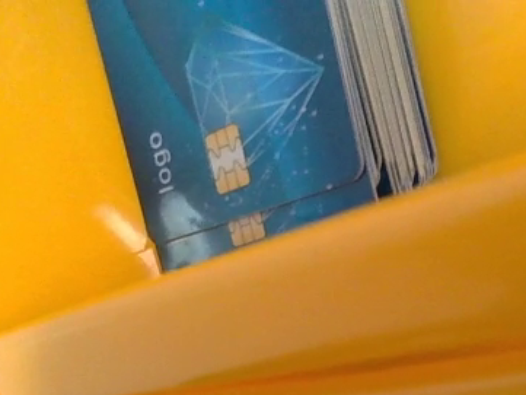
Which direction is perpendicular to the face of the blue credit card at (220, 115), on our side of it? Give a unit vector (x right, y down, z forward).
x=-0.63, y=0.03, z=-0.78
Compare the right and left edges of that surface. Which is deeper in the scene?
left
